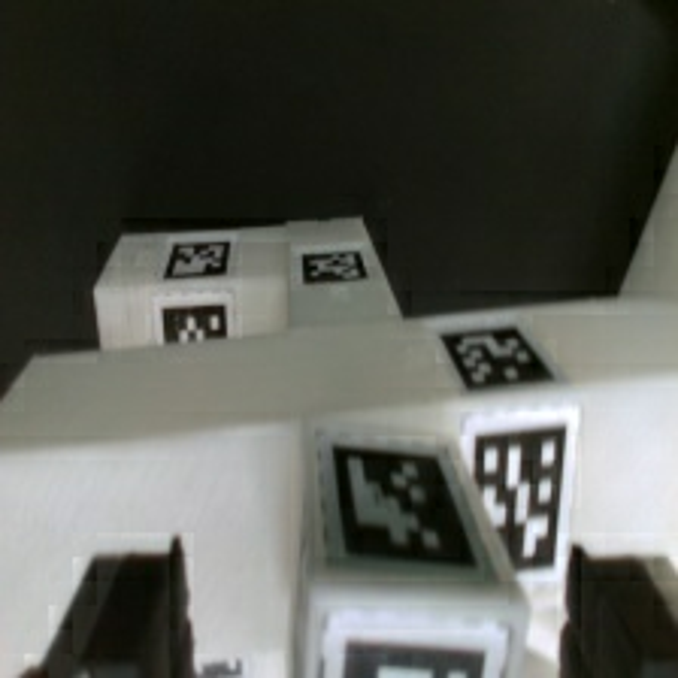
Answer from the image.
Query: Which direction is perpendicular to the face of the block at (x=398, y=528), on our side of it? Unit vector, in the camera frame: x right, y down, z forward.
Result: [0.15, -0.94, -0.32]
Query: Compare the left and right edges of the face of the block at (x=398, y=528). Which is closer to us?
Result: left
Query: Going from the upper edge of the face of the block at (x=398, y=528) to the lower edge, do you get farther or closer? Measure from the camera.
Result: closer
